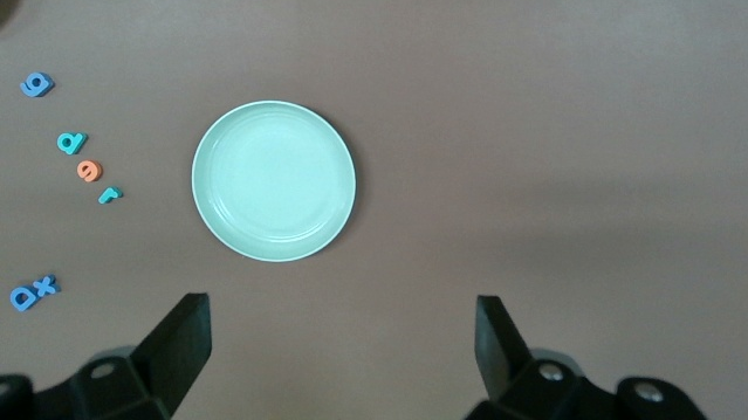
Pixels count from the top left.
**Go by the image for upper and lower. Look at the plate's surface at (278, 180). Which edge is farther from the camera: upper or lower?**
The lower edge.

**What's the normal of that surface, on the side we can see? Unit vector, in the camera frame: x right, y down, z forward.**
(-0.03, 0.29, -0.96)

